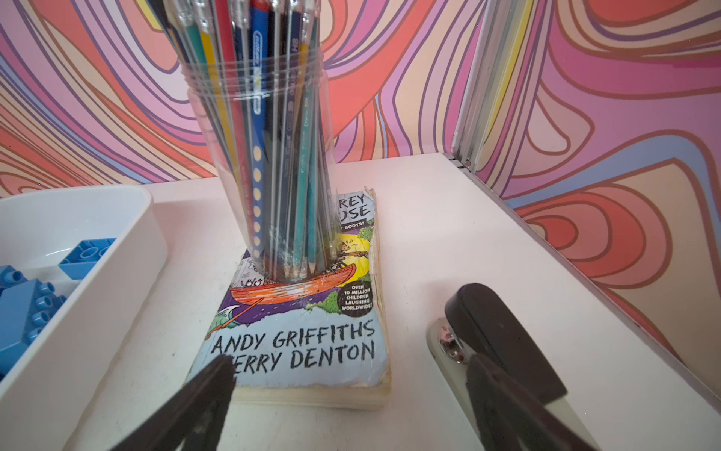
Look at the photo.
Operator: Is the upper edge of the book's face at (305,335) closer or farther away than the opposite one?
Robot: Farther away
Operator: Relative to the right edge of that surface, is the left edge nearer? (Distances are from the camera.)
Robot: No
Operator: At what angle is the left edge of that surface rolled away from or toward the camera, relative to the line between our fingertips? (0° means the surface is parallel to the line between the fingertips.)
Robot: Away by 7 deg
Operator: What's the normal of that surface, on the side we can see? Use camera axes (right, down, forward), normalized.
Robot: (-0.08, -0.78, -0.62)
